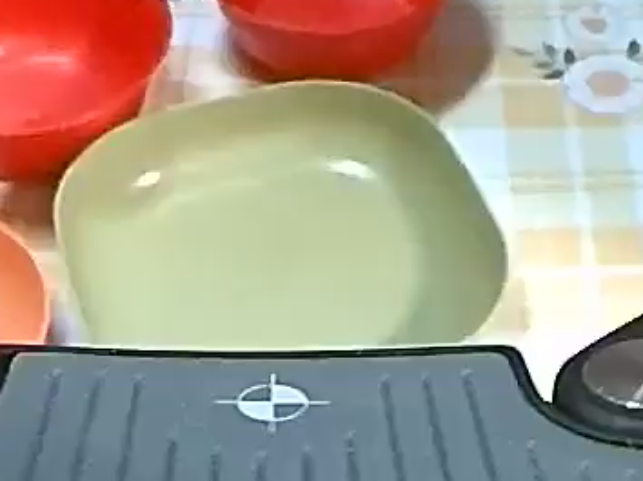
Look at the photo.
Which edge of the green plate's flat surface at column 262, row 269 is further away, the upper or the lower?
upper
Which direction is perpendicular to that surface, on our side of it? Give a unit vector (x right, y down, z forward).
x=0.01, y=-0.60, z=-0.80
